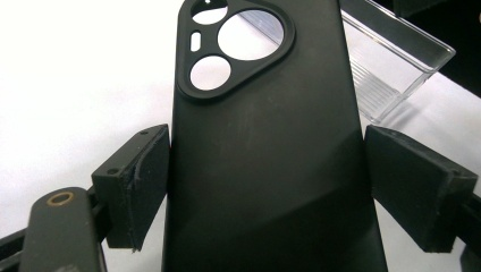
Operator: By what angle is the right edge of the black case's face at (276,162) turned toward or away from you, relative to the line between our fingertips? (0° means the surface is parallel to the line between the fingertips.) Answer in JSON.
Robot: {"direction": "toward", "degrees": 5}
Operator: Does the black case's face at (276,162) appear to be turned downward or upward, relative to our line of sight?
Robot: up
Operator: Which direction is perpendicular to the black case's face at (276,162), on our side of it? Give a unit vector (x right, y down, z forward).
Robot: (-0.09, -0.27, -0.96)
